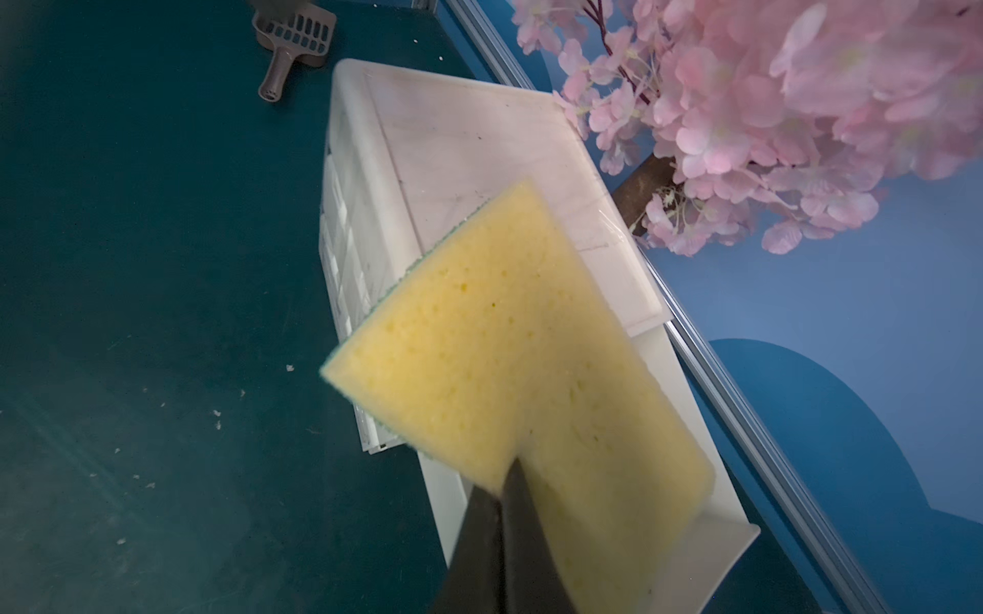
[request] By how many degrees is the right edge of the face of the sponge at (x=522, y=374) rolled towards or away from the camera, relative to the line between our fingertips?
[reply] 32 degrees away from the camera.
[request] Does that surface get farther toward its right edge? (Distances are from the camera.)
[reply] Yes.
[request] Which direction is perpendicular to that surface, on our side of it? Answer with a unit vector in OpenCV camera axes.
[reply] (0.52, -0.23, -0.82)
